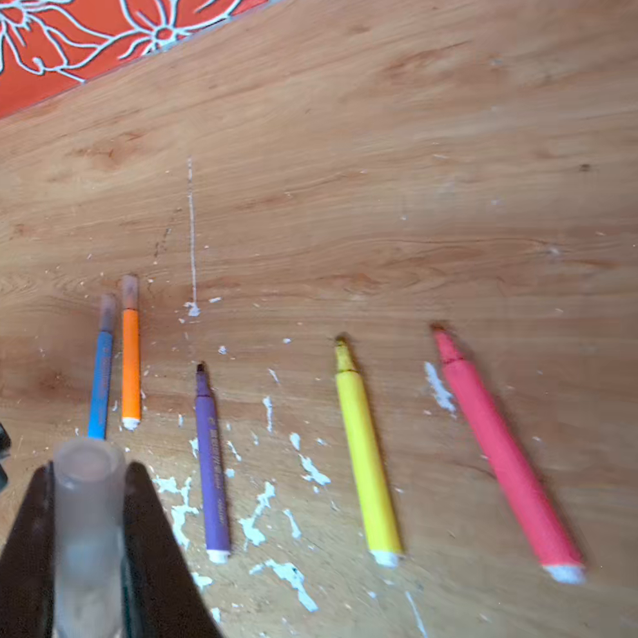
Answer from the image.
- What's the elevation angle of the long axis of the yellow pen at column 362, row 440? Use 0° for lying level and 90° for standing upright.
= 1°
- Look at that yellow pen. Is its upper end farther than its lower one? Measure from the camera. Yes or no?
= yes
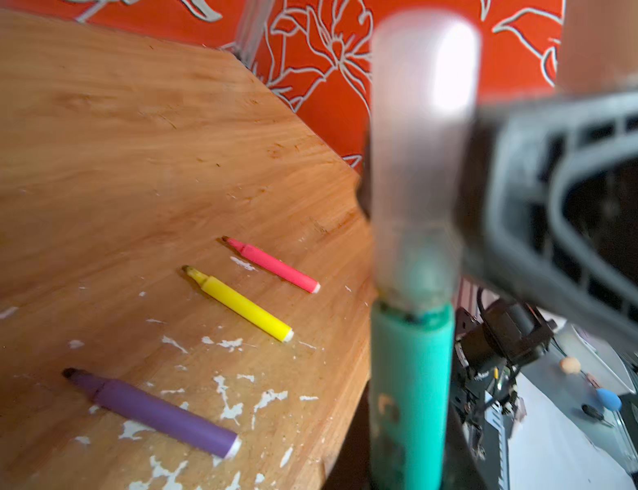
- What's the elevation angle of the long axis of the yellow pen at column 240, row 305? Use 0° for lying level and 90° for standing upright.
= 1°
